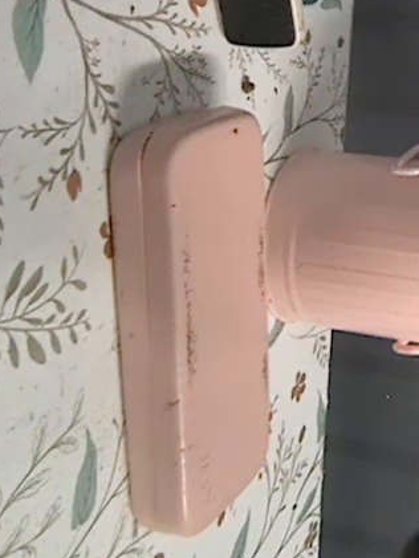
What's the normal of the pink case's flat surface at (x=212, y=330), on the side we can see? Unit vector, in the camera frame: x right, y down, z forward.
x=0.81, y=0.17, z=-0.57

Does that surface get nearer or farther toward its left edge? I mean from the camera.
Nearer.

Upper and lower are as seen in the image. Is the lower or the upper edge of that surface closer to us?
Upper.

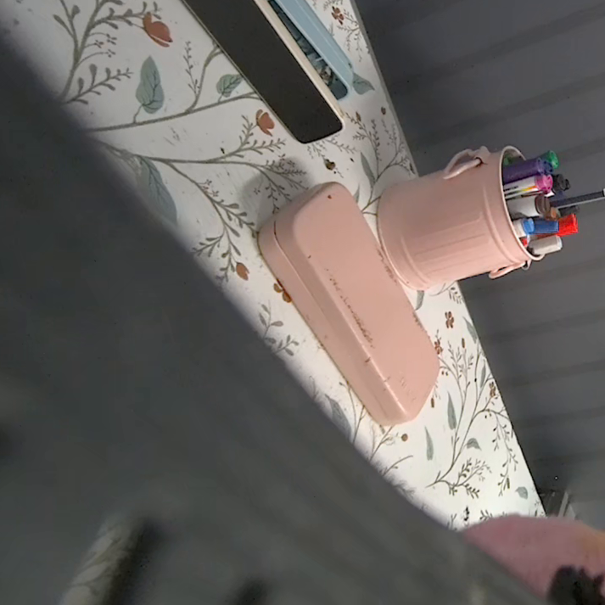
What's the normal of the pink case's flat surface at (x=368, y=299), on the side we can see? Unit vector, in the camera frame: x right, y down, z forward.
x=0.69, y=-0.17, z=-0.70

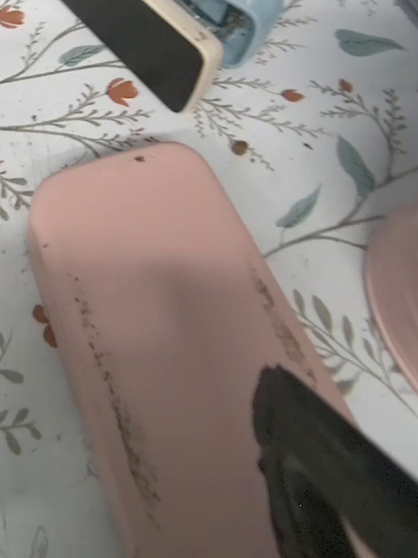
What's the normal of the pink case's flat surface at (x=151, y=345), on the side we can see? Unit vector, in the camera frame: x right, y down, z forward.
x=0.25, y=-0.35, z=-0.90

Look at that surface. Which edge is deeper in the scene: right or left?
Right.

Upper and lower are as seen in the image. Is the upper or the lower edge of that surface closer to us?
Lower.

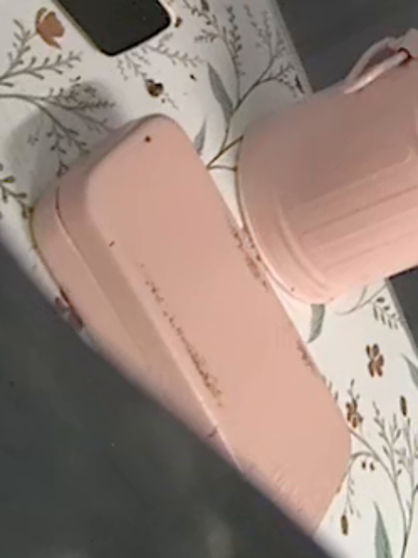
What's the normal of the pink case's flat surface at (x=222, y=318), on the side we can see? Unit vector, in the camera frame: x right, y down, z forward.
x=0.72, y=-0.25, z=-0.65

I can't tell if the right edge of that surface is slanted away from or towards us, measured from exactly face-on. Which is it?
Away.

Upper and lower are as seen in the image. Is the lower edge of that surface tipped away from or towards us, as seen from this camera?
Towards.

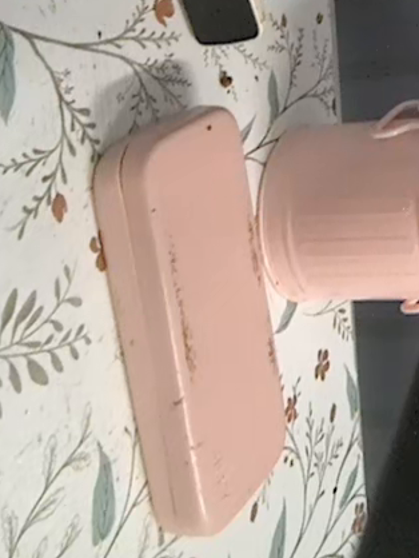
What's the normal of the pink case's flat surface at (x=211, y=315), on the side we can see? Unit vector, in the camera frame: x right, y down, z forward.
x=0.77, y=0.06, z=-0.64

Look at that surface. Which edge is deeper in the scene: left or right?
Right.

